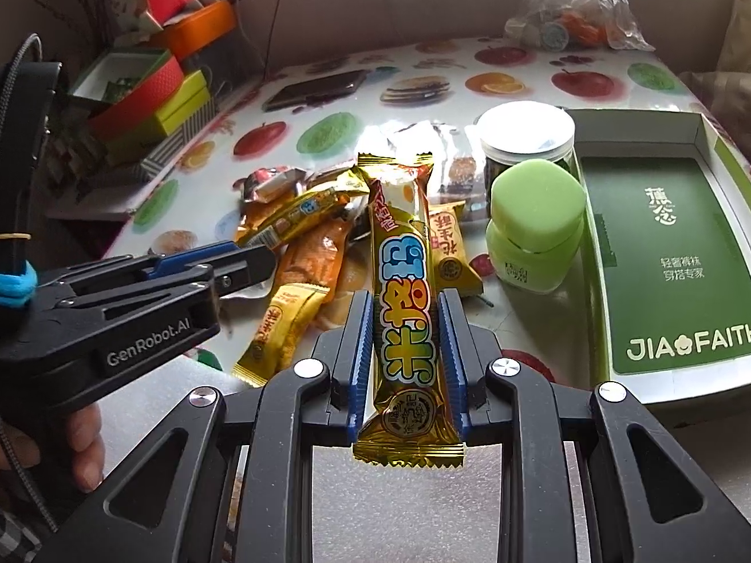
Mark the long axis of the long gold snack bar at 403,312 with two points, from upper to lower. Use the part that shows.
394,153 and 412,469
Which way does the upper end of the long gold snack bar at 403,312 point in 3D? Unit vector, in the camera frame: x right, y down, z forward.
[-0.01, -0.92, 0.38]
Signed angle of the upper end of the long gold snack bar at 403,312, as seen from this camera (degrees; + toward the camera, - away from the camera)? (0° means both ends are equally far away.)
-21
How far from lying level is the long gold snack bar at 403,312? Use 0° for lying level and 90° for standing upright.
14 deg
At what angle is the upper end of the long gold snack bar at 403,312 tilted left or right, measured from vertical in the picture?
3 deg left
